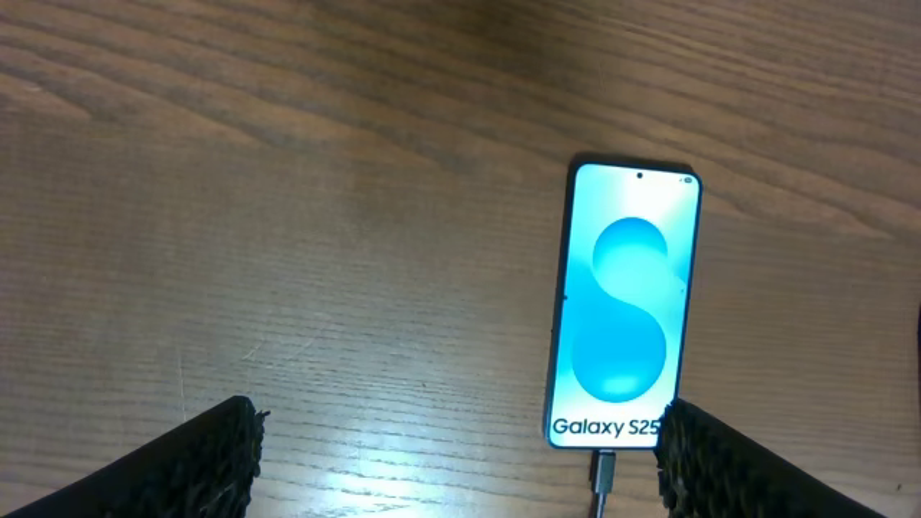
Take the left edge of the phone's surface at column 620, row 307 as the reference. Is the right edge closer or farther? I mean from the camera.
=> Farther
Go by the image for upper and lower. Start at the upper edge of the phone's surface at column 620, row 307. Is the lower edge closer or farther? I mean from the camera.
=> Farther
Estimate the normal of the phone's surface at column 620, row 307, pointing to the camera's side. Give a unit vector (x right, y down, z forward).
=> [0.13, 0.08, -0.99]
